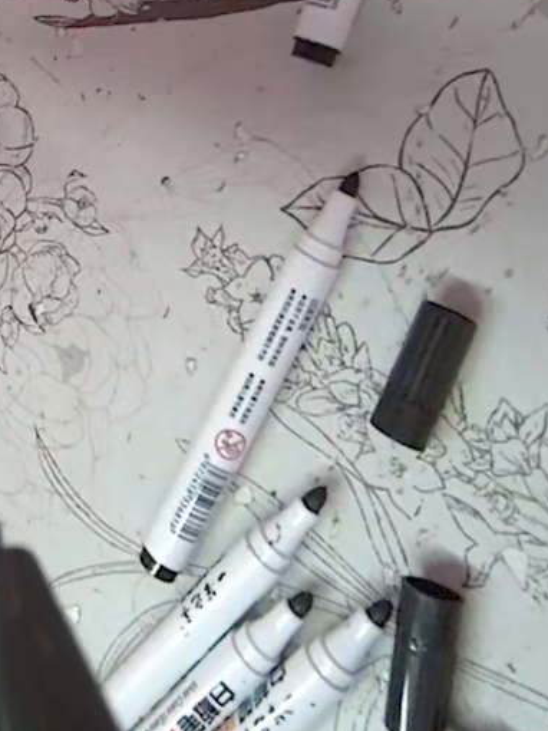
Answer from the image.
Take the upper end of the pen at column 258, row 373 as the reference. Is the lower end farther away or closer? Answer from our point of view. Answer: Farther away.
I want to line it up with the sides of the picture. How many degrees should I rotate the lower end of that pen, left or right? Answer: Turn it 27° right.
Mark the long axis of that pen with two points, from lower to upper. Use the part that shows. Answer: column 156, row 576 and column 357, row 175
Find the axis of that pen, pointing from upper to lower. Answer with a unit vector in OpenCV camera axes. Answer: (-0.47, 0.85, 0.24)
